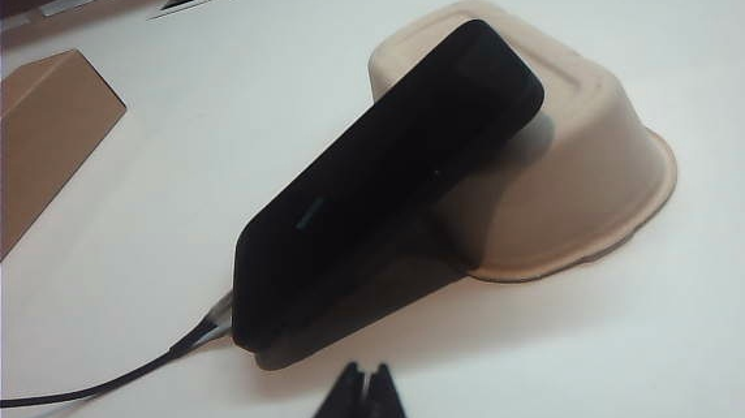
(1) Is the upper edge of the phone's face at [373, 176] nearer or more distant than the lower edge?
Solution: More distant
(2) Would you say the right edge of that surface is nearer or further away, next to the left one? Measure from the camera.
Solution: Nearer
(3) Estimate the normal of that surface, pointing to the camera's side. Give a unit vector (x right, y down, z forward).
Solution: (-0.68, -0.47, -0.56)
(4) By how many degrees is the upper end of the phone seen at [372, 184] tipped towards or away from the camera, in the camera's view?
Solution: 16 degrees towards the camera
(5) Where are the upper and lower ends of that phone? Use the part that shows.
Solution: [508, 45] and [226, 334]
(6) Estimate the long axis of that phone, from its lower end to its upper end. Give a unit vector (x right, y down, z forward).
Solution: (0.67, -0.69, -0.27)
